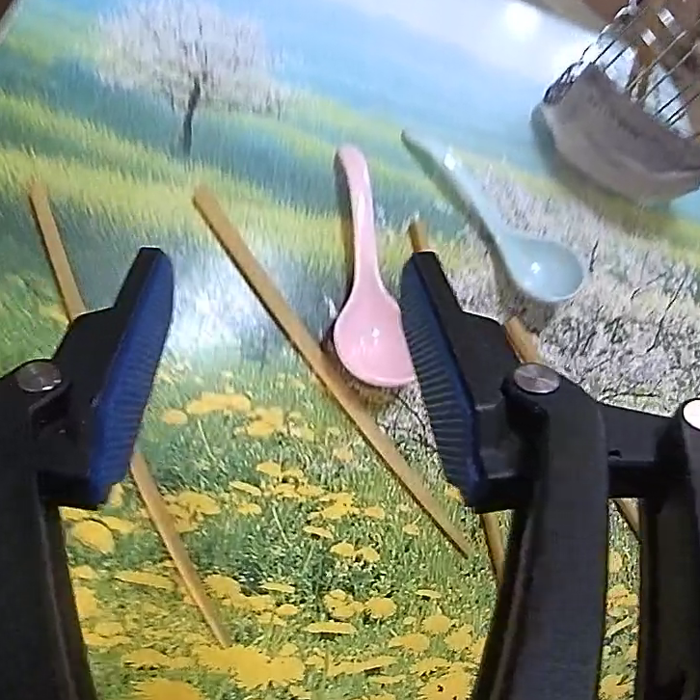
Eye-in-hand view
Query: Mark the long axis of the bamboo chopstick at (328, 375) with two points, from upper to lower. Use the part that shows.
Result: (196, 188) and (469, 552)
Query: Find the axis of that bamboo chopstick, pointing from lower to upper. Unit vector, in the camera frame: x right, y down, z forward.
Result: x=-0.59, y=-0.81, z=-0.03
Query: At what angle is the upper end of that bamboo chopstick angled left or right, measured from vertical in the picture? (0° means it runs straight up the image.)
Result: left by 37°
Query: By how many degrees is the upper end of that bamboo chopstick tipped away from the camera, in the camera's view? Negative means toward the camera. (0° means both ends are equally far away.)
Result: -3
